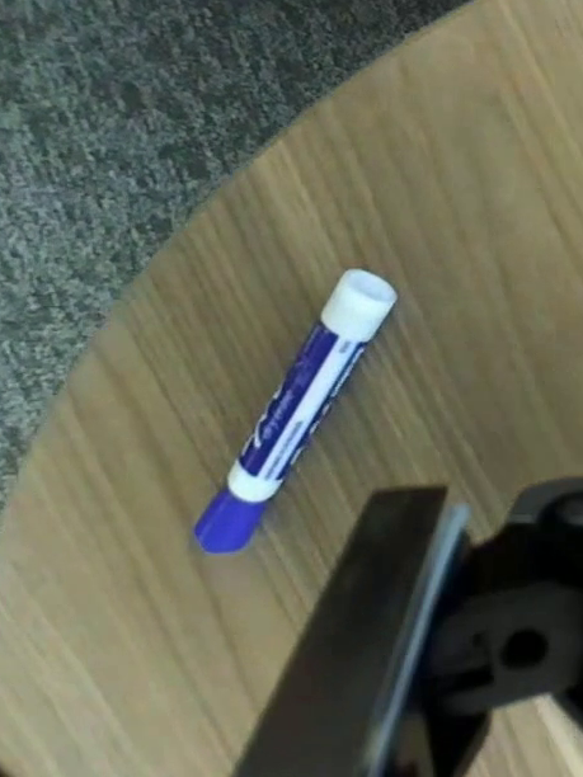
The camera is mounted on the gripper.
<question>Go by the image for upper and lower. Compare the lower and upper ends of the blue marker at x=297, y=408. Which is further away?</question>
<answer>the lower end</answer>
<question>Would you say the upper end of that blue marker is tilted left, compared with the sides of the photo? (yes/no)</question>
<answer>no</answer>
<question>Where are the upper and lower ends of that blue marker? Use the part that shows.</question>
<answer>x=377, y=276 and x=210, y=552</answer>
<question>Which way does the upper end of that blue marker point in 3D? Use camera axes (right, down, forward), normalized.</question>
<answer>x=0.41, y=-0.79, z=-0.46</answer>
